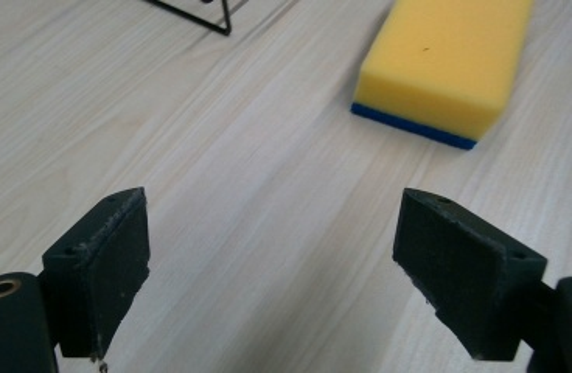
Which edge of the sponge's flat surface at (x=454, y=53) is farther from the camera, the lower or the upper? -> upper
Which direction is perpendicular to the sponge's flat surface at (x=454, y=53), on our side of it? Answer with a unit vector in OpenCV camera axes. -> (0.02, -0.47, -0.88)
